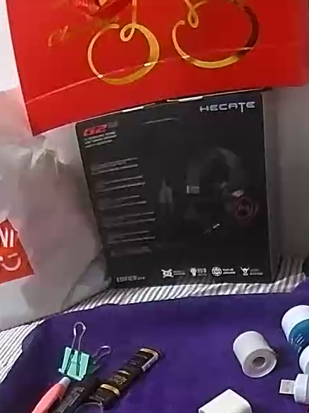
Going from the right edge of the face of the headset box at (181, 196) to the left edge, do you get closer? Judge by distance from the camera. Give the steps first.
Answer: Normal (right, down, forward): (-0.35, 0.32, -0.88)
Result: No.
